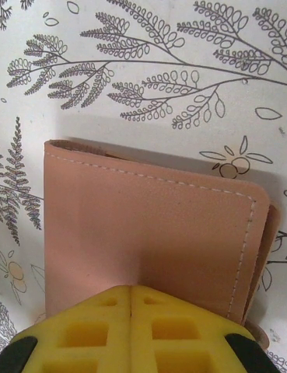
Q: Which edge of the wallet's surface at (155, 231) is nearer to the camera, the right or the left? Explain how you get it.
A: Normal (right, down, forward): x=-0.44, y=0.27, z=-0.86
Result: Right
